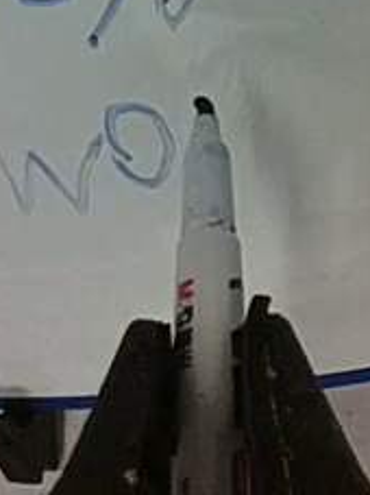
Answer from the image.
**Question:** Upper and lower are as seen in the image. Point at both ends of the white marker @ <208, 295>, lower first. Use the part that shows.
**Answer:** <208, 494> and <208, 97>

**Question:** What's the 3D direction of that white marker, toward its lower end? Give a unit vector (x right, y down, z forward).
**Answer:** [-0.03, 0.65, -0.76]

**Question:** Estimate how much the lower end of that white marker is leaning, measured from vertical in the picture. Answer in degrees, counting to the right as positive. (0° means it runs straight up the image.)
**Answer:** 0

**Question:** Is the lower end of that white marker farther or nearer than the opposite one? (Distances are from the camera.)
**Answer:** nearer

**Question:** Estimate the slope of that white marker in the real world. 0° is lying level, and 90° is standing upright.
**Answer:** 31 degrees

